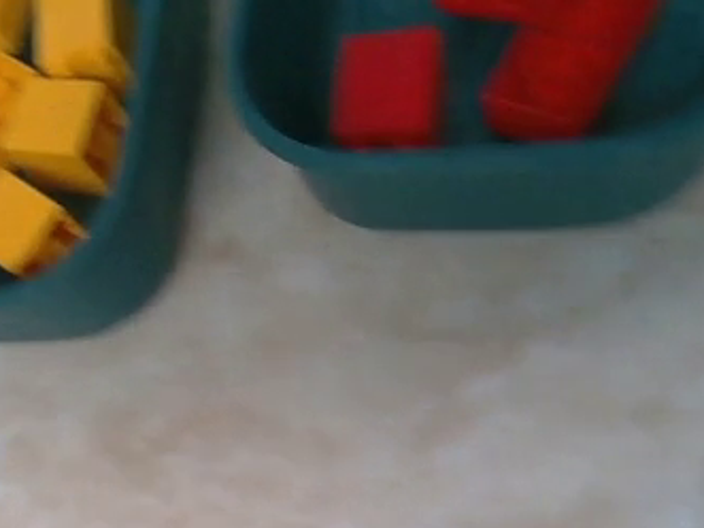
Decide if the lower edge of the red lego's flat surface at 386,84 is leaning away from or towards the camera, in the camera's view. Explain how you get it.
Normal (right, down, forward): x=-0.20, y=-0.45, z=-0.87
Result: Towards.
